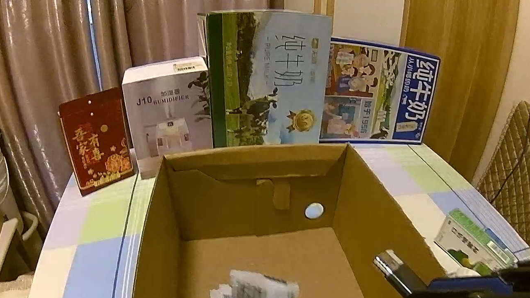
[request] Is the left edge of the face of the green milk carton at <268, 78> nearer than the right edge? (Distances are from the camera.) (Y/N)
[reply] Y
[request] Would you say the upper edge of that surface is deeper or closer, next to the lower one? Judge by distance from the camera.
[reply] closer
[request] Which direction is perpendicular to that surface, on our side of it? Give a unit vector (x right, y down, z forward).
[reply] (0.31, 0.45, -0.83)
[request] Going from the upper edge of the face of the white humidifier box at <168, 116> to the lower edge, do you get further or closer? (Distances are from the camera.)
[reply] further
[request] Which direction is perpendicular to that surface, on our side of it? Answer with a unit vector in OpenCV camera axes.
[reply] (0.30, 0.44, -0.85)
